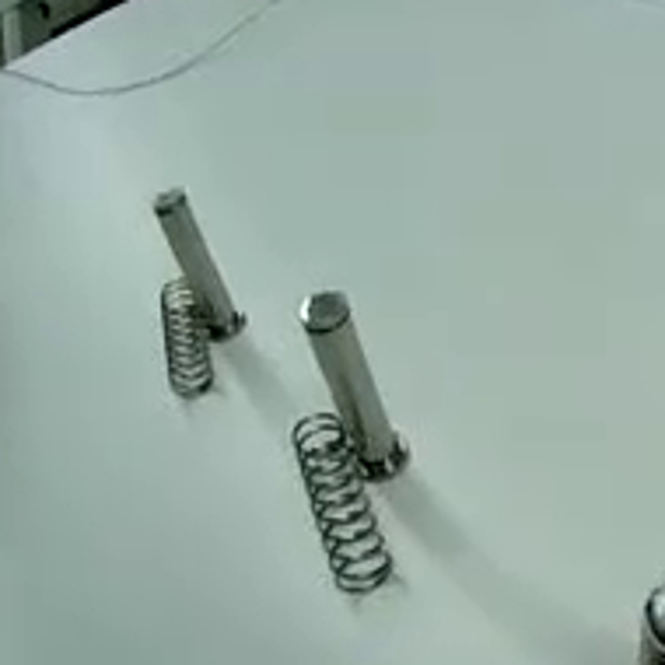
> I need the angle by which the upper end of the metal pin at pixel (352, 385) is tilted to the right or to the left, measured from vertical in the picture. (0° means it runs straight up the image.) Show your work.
Ends: upper (315, 294); lower (391, 475)
Result: to the left by 23°
